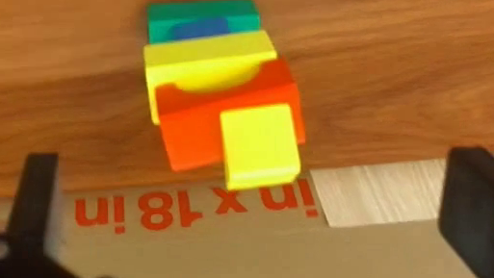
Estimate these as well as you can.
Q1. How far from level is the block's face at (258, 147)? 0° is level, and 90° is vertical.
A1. 34°

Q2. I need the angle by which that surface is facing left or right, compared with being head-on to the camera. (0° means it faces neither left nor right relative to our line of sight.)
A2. Right by 3°

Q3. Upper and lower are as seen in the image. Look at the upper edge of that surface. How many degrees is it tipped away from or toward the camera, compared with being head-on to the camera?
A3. Away from the camera by 3°

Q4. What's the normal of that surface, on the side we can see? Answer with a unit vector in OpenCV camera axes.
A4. (0.03, -0.07, -1.00)

